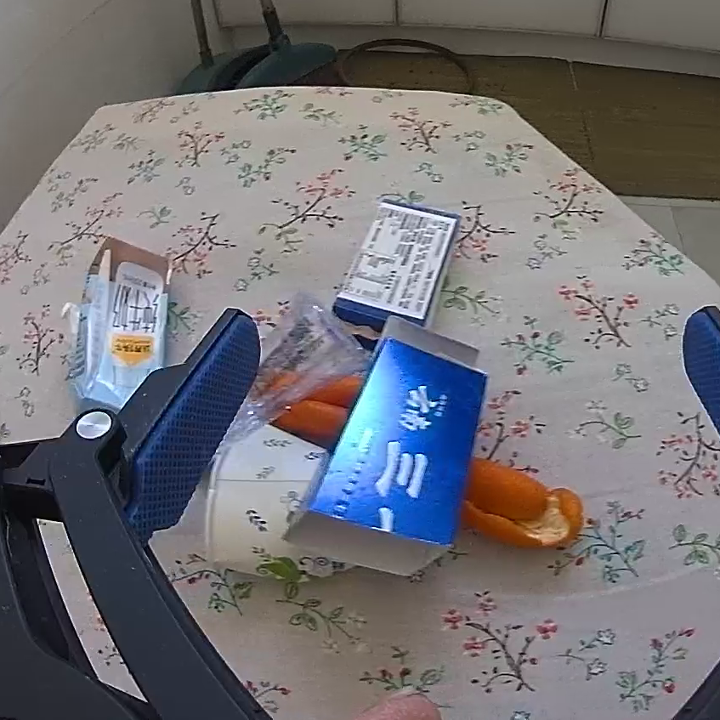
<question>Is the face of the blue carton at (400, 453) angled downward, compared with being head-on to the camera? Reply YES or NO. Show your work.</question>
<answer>Normal (right, down, forward): x=0.16, y=-0.65, z=-0.74
Result: NO</answer>
